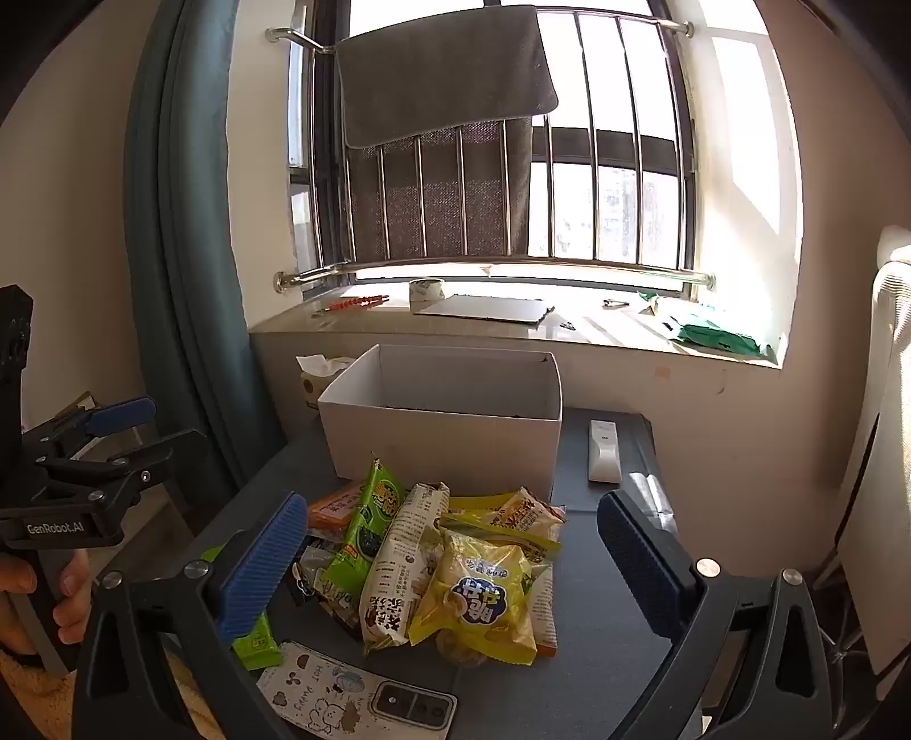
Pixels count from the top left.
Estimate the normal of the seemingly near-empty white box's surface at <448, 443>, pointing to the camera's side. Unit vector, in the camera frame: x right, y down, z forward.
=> x=-0.23, y=0.39, z=-0.89
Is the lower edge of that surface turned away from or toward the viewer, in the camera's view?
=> away
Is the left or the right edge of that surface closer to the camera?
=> right
